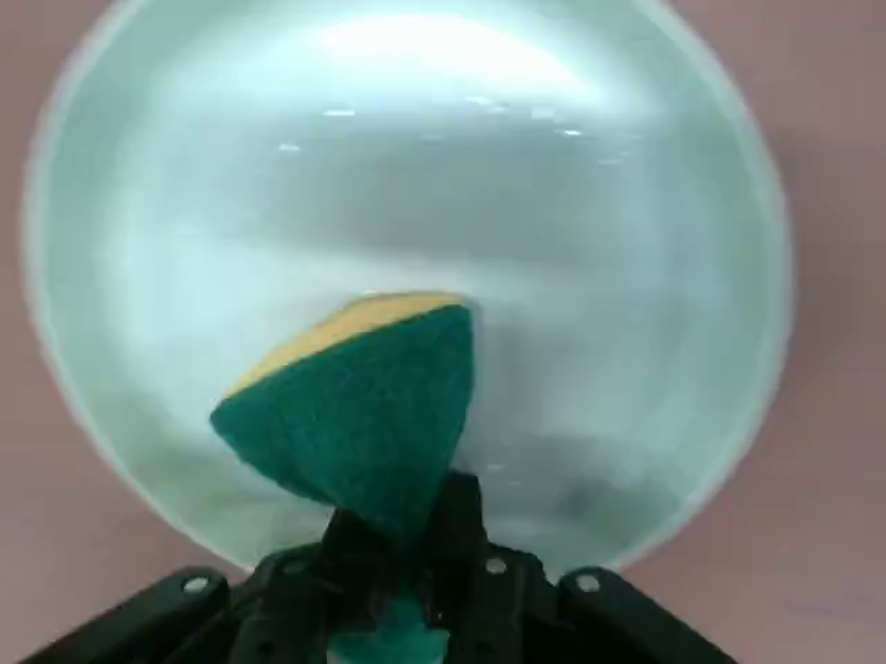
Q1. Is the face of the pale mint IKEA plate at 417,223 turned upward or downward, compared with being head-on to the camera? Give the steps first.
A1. Normal (right, down, forward): (-0.08, 0.38, -0.92)
Result: Down.

